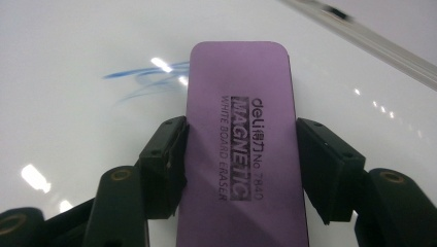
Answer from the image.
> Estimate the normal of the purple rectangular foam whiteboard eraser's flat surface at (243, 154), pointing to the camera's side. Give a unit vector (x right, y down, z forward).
x=-0.03, y=-0.30, z=-0.95
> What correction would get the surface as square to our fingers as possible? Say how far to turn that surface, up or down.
turn it 35° down
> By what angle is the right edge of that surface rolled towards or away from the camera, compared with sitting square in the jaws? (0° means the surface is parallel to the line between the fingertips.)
2° towards
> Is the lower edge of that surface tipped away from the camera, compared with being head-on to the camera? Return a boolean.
false
